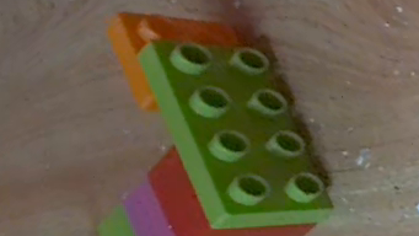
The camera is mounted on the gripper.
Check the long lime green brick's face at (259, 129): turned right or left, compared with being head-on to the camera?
right
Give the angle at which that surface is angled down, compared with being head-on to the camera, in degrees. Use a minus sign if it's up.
-31
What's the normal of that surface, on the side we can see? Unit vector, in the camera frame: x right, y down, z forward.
x=0.31, y=-0.50, z=-0.81
